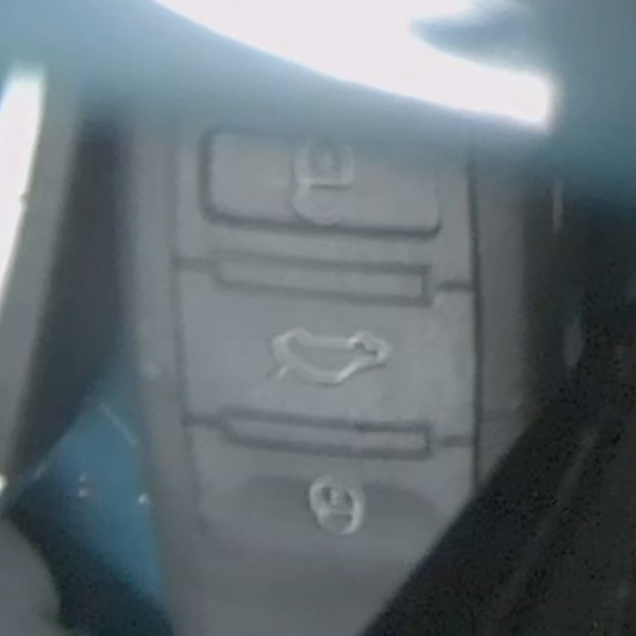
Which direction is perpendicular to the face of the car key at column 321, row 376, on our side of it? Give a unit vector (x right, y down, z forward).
x=-0.38, y=0.59, z=-0.71

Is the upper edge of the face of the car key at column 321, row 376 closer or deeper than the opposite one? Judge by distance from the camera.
closer

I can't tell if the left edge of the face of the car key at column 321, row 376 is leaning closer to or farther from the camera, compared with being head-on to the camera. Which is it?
farther from the camera

